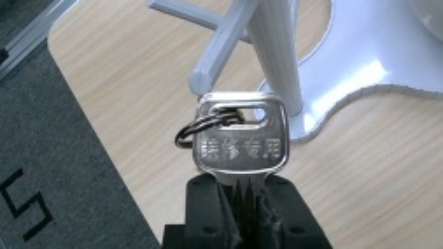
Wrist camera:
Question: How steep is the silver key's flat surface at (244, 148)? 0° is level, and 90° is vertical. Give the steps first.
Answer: Normal (right, down, forward): [-0.07, -0.07, -1.00]
Up: [-0.23, -0.22, -0.95]
Result: 13°

